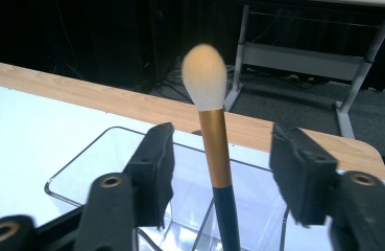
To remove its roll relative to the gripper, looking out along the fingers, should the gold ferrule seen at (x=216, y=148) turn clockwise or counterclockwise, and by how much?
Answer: Turn it clockwise by 9 deg.
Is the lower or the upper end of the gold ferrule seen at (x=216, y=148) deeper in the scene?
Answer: Lower.
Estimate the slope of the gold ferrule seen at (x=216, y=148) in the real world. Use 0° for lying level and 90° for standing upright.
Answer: 59 deg.
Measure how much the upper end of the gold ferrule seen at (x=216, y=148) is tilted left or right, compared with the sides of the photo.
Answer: Left by 9 deg.
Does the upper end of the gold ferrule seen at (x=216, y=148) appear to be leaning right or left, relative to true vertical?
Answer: Left.
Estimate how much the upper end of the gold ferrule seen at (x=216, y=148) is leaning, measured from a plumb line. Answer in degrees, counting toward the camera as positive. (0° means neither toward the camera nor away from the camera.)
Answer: -26
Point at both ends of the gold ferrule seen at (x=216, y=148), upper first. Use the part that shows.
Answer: (x=211, y=110) and (x=222, y=187)
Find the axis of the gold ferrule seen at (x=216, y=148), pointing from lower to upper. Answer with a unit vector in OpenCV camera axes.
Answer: x=-0.16, y=-0.98, z=-0.08
